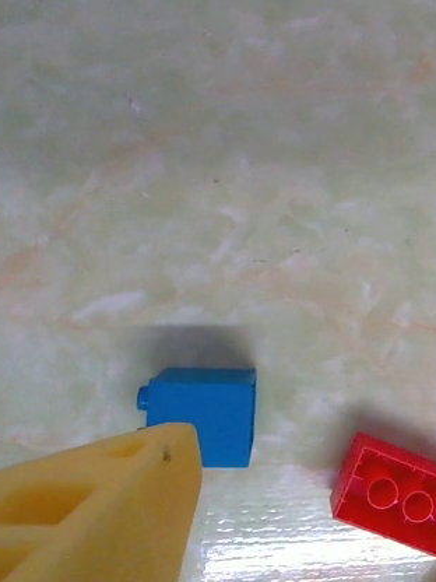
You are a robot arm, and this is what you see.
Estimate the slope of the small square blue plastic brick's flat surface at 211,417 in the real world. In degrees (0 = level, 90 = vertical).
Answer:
0°
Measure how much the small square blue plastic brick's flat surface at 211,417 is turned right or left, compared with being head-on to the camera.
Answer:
7° left
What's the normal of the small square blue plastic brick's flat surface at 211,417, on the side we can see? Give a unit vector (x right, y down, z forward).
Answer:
x=-0.12, y=0.02, z=-0.99
